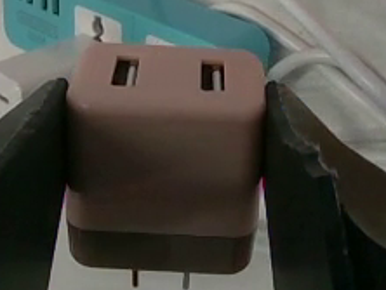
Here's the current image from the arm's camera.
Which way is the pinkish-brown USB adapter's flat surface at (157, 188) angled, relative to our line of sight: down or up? down
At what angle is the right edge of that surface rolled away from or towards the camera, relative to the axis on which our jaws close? 2 deg towards the camera
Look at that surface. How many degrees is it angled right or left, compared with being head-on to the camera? 6 deg left
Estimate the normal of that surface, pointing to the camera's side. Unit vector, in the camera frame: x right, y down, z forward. (-0.04, 0.55, -0.83)
